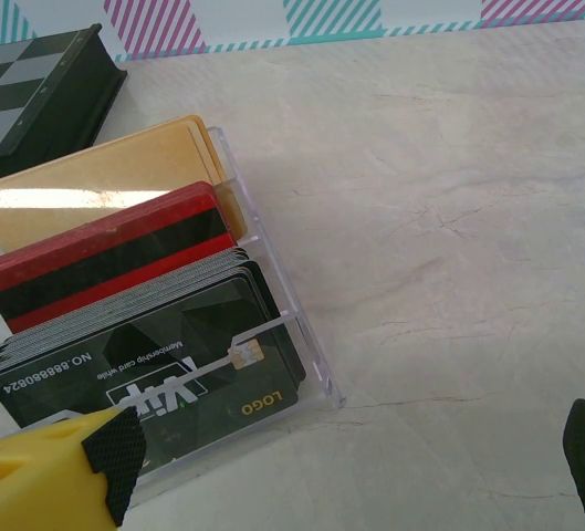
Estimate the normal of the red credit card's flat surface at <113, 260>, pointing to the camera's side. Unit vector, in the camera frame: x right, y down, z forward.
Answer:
(0.10, 0.12, -0.99)
